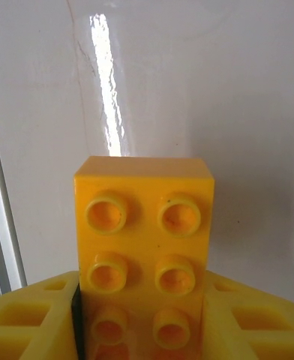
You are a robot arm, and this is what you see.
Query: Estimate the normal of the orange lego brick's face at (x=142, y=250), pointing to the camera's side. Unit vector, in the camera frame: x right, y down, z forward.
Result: (0.01, 0.23, -0.97)
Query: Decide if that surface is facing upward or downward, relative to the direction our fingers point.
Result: Upward
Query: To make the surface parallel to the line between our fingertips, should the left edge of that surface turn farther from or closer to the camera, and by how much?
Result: Turn it 1 deg closer to the camera
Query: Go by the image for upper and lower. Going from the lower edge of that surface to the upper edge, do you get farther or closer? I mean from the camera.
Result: Closer
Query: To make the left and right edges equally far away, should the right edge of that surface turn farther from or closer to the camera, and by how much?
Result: 0 deg
